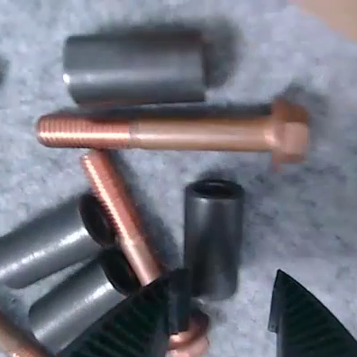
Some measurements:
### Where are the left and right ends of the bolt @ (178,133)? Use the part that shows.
(37,133) and (309,133)

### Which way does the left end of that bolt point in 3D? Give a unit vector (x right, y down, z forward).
(-0.98, 0.00, 0.20)

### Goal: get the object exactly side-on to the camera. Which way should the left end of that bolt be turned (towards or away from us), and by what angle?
Turn it 13° towards us

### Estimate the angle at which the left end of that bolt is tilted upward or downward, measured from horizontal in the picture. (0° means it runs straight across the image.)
0°

